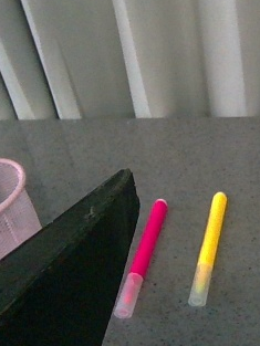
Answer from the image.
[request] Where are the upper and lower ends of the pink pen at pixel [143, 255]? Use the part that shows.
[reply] [163, 199] and [121, 318]
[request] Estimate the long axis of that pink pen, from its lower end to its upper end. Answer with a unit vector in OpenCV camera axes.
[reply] [0.29, -0.66, 0.69]
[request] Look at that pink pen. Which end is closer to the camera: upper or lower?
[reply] the lower end
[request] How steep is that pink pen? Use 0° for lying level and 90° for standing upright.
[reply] 3°
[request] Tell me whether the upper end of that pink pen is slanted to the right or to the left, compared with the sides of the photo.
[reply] to the right
